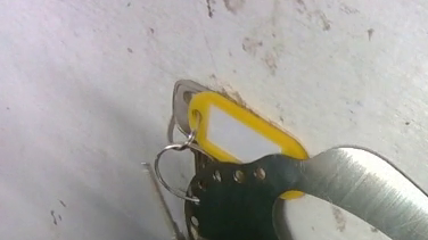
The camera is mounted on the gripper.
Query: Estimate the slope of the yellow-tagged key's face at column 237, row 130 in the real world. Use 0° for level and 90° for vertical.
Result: 1 deg
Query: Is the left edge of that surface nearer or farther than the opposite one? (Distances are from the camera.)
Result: Farther
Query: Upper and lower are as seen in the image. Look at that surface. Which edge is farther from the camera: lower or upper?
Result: Lower
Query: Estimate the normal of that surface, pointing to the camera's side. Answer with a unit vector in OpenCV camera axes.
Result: (-0.75, 0.26, -0.61)
